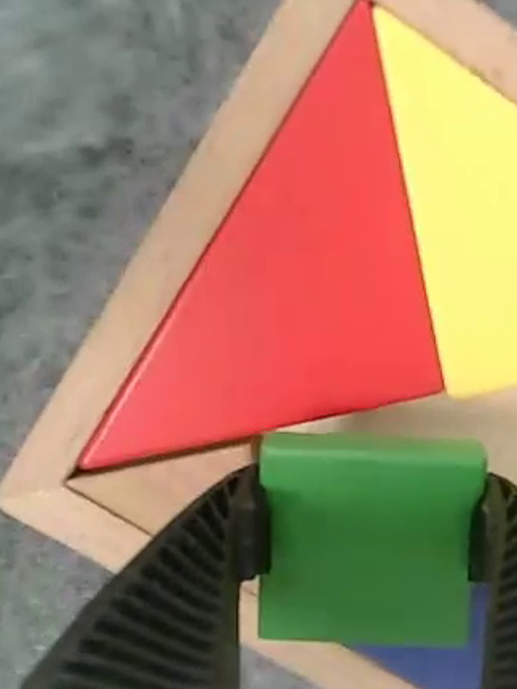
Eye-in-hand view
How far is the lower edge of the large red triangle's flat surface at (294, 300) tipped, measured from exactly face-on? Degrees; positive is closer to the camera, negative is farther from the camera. -4
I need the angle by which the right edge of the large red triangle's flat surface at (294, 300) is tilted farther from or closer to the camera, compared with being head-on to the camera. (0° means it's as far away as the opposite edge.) Closer to the camera by 4°
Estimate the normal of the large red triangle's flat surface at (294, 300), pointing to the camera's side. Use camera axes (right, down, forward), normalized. x=-0.12, y=0.12, z=-0.99
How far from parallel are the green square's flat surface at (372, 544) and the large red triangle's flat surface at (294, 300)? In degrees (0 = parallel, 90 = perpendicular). 5°
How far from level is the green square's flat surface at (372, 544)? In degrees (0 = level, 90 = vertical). 5°
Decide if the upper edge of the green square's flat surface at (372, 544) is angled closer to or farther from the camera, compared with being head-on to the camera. Closer to the camera
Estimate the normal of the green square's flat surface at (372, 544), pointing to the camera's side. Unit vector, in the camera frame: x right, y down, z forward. x=-0.19, y=0.18, z=-0.96
